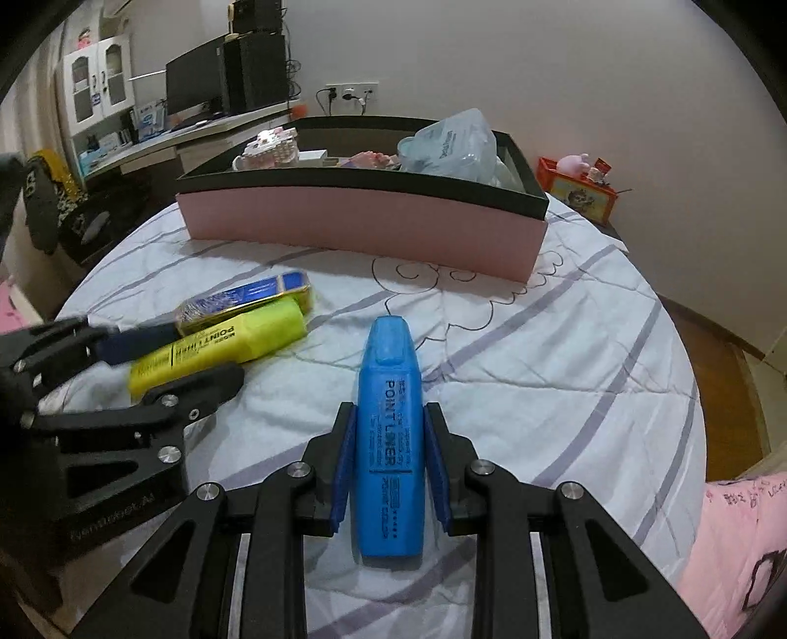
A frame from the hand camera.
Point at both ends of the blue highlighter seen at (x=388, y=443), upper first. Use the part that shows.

(x=392, y=316) and (x=384, y=569)

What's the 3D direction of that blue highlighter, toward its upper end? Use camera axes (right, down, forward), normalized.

x=0.02, y=-0.78, z=0.62

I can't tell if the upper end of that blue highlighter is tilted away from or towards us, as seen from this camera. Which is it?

Away.

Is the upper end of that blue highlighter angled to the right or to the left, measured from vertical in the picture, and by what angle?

Right by 2°.

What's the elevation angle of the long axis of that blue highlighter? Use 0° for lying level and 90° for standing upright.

6°.

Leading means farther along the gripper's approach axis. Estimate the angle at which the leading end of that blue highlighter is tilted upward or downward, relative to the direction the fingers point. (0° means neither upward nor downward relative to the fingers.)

Up by 40°.

